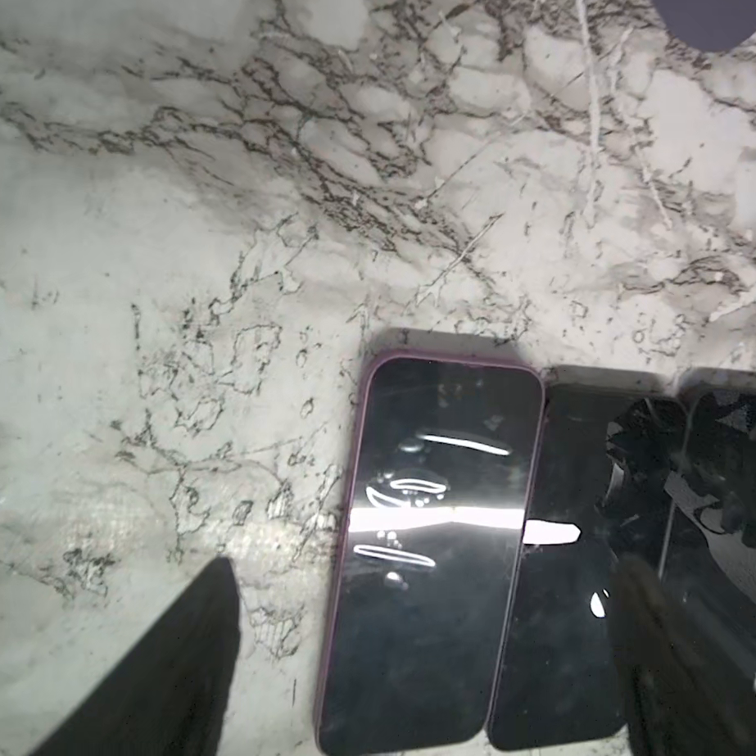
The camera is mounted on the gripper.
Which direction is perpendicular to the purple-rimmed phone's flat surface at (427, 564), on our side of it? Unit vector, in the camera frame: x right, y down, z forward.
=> x=0.24, y=0.29, z=-0.93
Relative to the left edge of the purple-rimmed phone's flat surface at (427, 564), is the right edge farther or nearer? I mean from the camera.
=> Farther.
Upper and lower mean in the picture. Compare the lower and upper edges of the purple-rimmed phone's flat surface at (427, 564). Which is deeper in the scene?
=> Lower.
